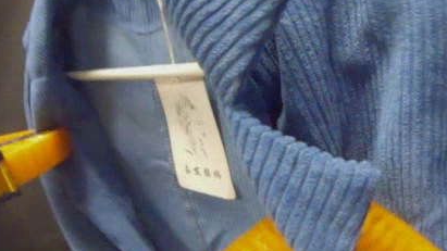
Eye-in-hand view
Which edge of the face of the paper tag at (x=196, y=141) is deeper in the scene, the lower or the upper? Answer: Lower
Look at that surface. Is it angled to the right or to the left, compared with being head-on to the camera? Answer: Left
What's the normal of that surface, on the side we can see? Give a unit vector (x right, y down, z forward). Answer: (-0.62, 0.26, -0.74)
